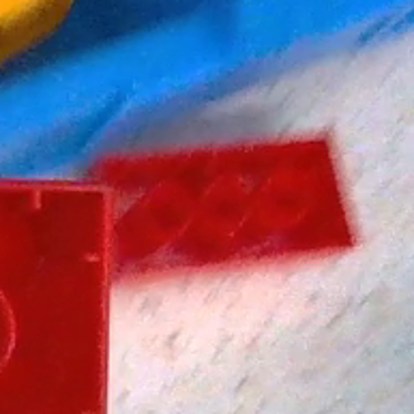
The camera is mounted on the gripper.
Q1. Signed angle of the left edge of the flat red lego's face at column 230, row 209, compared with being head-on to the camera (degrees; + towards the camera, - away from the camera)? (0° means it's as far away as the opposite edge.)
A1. 23

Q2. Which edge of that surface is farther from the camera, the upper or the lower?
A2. upper

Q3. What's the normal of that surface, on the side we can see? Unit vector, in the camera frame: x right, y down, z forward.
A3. [0.36, -0.22, -0.91]

